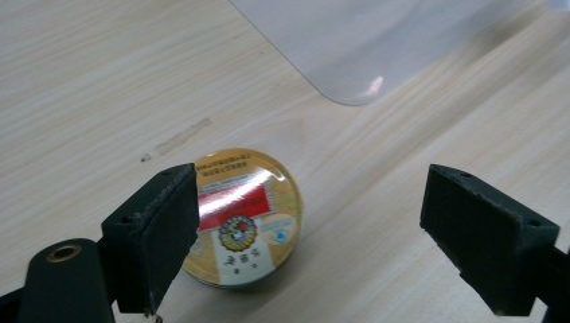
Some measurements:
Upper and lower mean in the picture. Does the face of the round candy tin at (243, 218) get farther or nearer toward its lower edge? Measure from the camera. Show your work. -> Normal (right, down, forward): [0.00, -0.43, -0.90]
Result: Nearer
